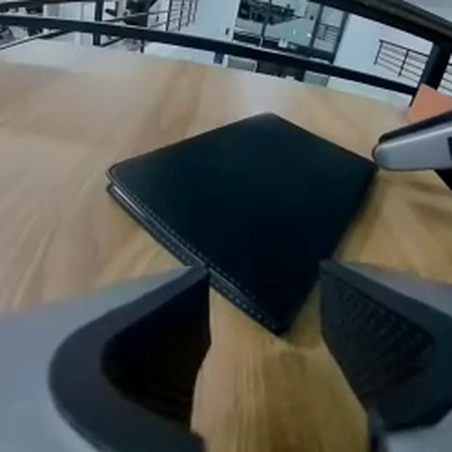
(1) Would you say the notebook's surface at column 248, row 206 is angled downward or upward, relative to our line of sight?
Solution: up
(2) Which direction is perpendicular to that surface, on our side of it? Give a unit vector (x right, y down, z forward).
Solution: x=0.17, y=-0.68, z=-0.71
